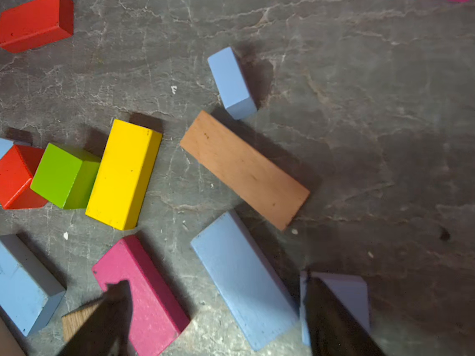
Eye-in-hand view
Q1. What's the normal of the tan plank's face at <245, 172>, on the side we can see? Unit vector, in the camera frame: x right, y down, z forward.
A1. [-0.21, -0.02, -0.98]

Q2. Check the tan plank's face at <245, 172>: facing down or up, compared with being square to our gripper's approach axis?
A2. Up

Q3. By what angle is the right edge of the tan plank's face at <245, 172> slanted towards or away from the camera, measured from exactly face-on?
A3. 10 deg towards the camera

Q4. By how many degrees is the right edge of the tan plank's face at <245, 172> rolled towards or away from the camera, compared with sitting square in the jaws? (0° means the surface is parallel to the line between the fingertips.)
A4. 16 deg towards the camera

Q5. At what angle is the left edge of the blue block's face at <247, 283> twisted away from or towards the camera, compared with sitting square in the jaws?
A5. 16 deg away from the camera

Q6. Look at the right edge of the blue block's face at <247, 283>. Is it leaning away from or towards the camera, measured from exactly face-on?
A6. Towards the camera

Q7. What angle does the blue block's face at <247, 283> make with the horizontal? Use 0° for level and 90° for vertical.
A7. 1 deg

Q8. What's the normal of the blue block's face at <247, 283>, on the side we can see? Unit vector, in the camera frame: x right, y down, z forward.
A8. [-0.20, -0.03, -0.98]

